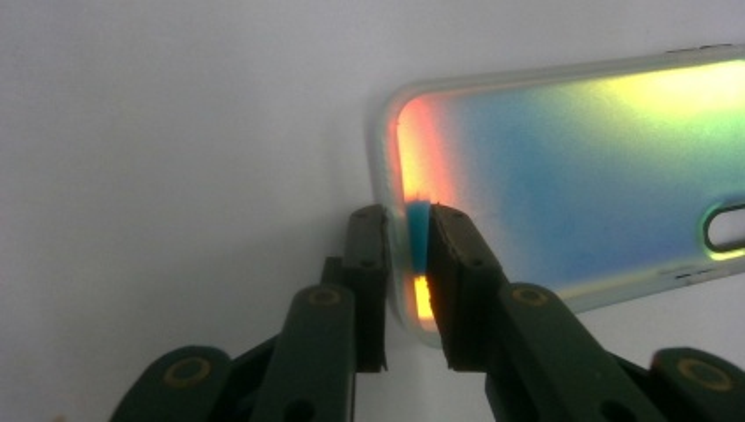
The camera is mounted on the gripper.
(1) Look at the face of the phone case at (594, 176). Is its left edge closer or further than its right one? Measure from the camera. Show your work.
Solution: Normal (right, down, forward): [0.21, 0.19, -0.96]
Result: closer
